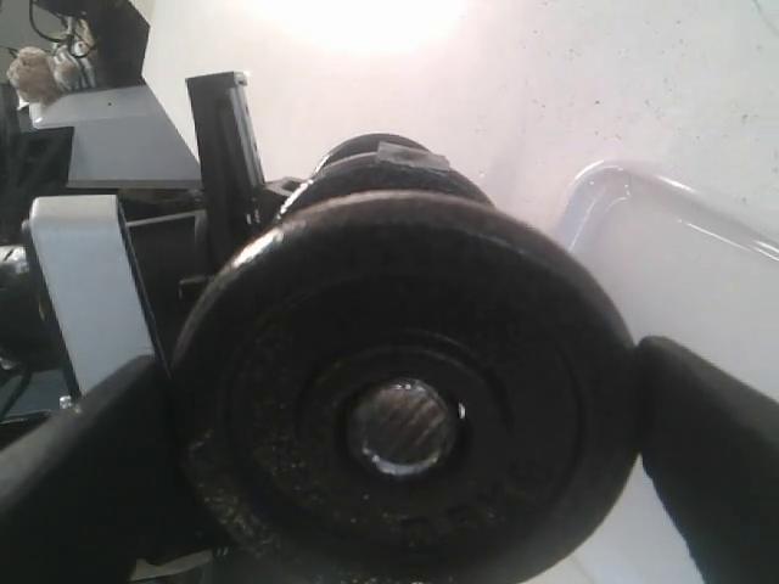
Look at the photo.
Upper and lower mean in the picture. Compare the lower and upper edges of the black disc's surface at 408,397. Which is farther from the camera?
Lower.

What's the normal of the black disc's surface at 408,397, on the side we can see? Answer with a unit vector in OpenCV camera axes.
[-0.02, 0.32, -0.95]

